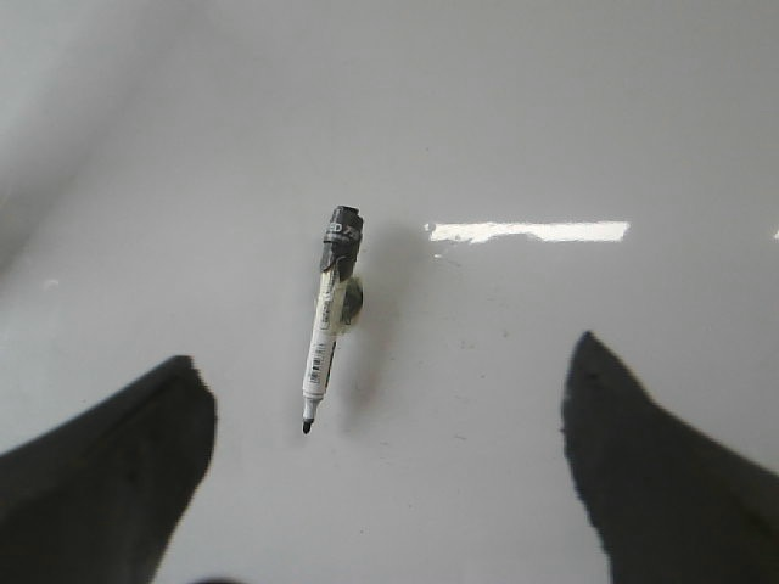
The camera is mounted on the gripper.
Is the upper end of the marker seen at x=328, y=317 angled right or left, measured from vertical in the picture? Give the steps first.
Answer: Ends: upper x=347, y=206; lower x=307, y=434
Result: right
